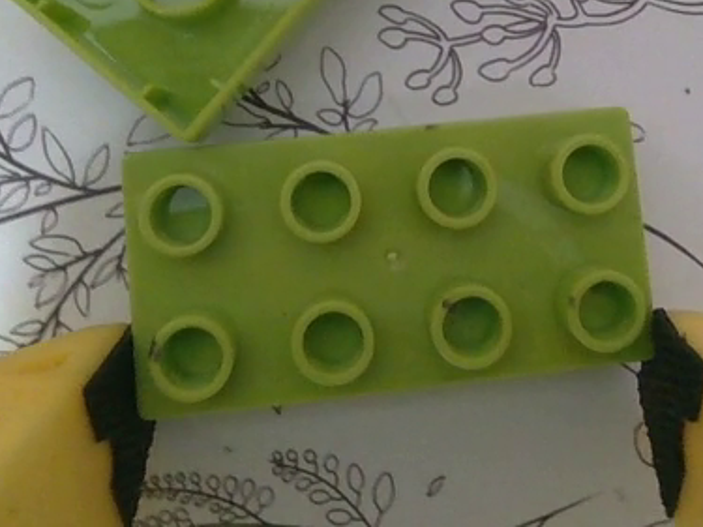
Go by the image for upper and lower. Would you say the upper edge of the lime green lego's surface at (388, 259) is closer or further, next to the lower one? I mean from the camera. Closer.
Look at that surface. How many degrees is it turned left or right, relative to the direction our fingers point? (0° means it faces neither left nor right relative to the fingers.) 5 deg right.
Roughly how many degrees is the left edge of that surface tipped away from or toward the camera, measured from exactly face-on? 4 deg toward.
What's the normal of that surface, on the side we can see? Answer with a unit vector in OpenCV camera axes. x=0.02, y=0.16, z=-0.99
